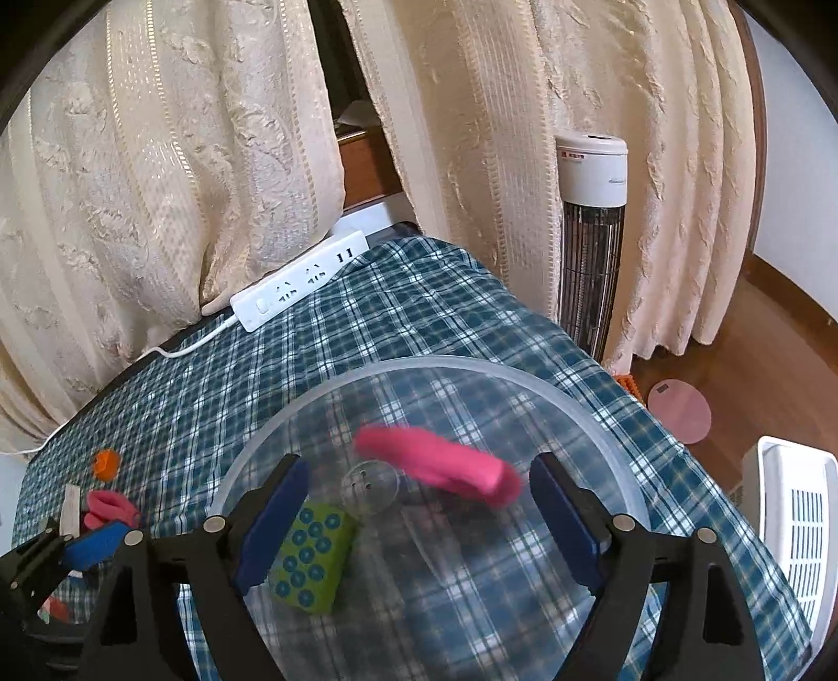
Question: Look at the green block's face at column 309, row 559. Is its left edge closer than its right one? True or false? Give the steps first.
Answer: Normal (right, down, forward): x=-0.23, y=-0.74, z=-0.64
Result: False.

